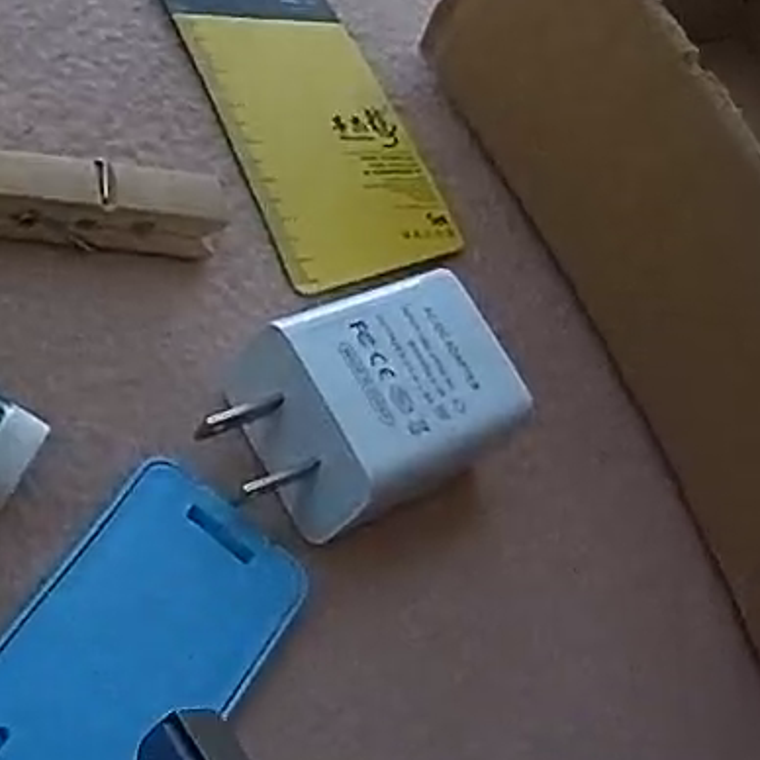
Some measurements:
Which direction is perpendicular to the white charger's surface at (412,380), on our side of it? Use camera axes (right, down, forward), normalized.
(0.51, -0.50, -0.70)
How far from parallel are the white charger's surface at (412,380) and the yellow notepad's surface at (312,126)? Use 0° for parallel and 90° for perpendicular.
2 deg
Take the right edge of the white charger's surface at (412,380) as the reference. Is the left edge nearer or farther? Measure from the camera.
nearer
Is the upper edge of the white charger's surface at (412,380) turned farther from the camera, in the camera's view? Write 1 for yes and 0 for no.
1
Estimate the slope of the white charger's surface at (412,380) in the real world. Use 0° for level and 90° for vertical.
1 deg
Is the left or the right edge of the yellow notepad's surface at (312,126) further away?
the right edge
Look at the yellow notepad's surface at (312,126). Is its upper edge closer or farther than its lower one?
farther
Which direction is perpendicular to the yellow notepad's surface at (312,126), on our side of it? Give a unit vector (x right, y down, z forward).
(0.49, -0.49, -0.73)
